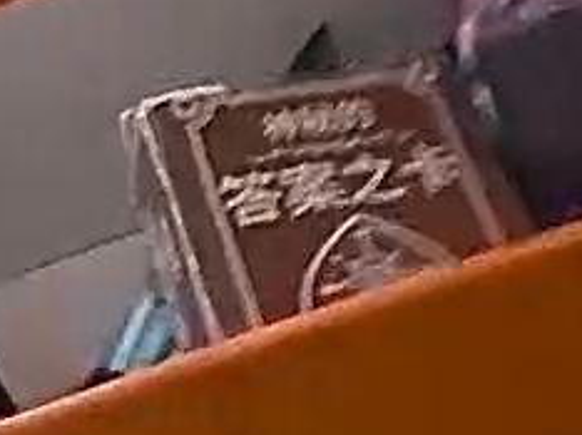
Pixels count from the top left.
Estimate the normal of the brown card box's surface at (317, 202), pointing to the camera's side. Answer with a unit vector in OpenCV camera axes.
(-0.03, -0.70, -0.72)
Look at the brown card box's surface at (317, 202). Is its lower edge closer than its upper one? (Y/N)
Y
